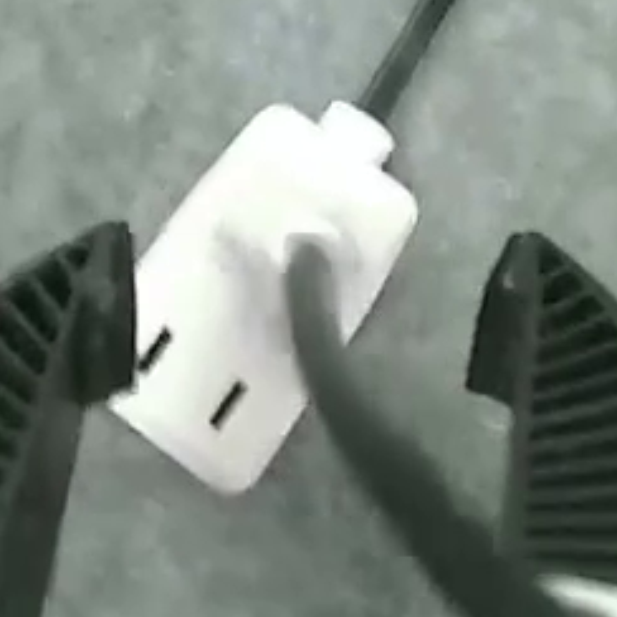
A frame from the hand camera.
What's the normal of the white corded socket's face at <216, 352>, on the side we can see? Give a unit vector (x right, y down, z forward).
x=0.16, y=-0.07, z=-0.98

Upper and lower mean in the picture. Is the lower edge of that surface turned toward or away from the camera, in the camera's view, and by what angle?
2 degrees toward the camera

